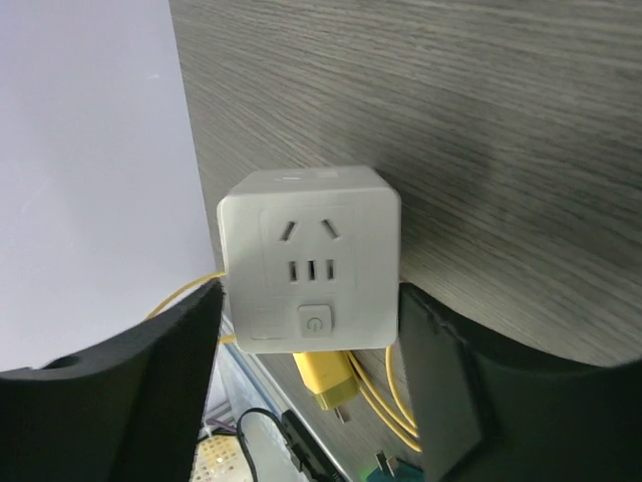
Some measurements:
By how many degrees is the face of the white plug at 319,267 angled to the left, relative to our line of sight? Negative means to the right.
3
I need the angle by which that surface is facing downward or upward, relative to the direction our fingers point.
32 degrees upward
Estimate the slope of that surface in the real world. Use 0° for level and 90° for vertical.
52 degrees
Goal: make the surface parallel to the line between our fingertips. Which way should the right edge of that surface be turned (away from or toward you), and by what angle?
Turn it 3 degrees away from me
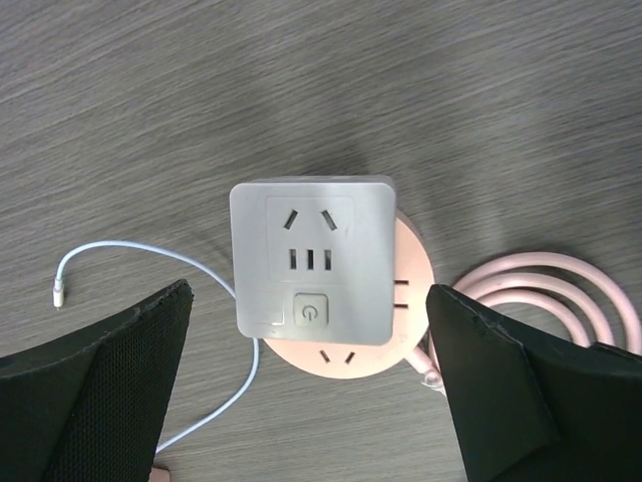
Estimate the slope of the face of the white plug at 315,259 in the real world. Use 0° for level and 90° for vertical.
1 degree
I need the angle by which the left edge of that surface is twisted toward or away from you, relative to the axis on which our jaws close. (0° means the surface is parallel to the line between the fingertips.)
10 degrees away from me
